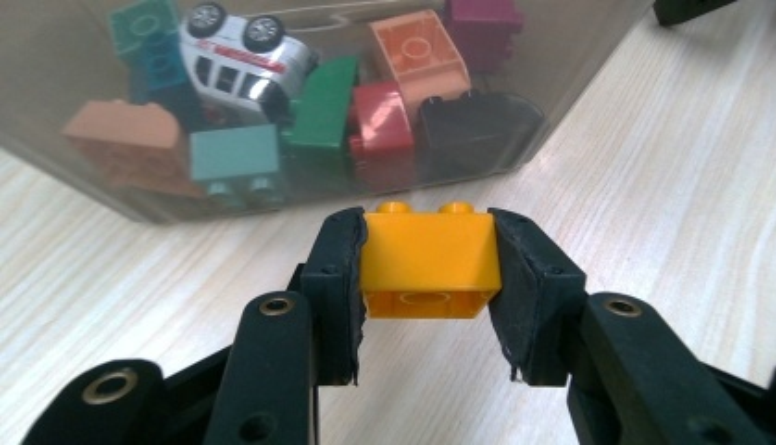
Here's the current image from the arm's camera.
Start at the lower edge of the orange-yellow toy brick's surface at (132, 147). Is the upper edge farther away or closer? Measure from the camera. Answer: closer
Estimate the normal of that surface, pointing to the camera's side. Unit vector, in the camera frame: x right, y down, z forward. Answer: [0.12, 0.92, -0.36]
